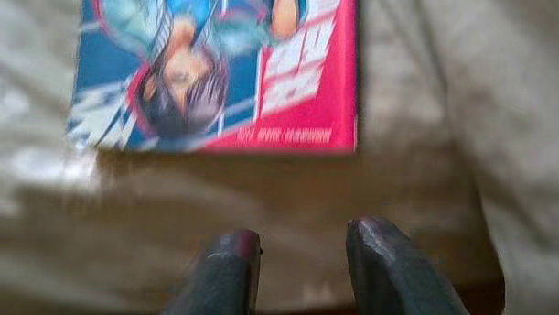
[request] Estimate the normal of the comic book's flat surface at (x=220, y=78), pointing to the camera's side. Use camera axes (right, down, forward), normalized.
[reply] [-0.11, -0.24, -0.96]
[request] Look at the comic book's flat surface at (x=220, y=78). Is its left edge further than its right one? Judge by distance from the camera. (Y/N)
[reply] Y
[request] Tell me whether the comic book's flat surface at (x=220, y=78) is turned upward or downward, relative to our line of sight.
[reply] up
